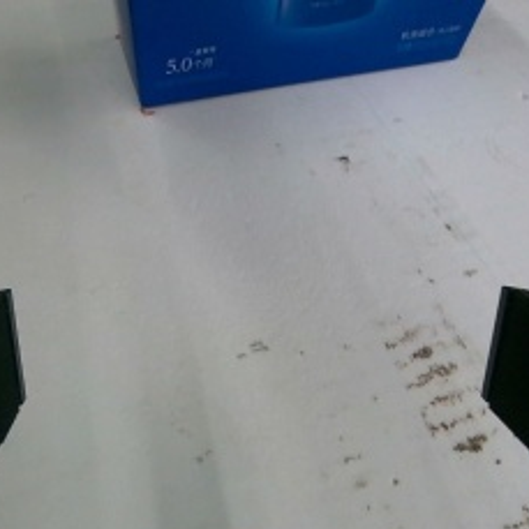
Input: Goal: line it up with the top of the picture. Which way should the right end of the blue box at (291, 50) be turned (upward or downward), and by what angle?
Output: Turn it down by 5°
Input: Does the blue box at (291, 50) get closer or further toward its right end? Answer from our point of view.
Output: Further
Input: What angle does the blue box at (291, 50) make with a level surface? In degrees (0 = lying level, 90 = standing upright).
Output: 4°
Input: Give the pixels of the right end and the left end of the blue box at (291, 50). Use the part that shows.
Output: (479, 35) and (125, 64)
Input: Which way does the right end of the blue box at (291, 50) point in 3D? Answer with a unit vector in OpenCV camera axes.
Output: x=0.94, y=-0.16, z=0.32
